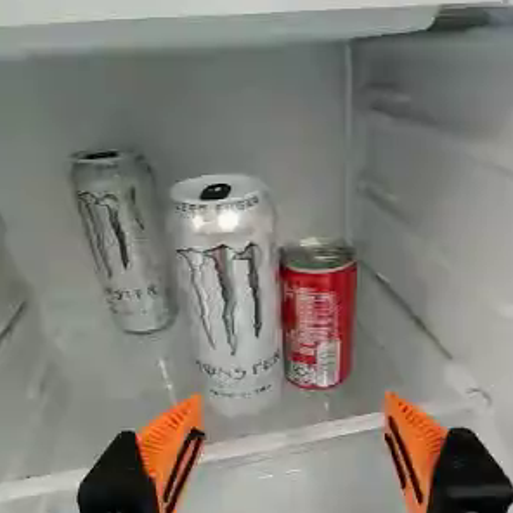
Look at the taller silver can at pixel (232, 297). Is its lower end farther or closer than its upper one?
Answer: farther
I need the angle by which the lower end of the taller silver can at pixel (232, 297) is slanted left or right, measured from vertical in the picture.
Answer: 7 deg right
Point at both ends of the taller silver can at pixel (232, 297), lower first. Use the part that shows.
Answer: (246, 413) and (217, 175)
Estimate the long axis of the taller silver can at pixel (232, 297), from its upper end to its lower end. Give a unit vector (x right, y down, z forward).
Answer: x=0.07, y=0.94, z=0.35
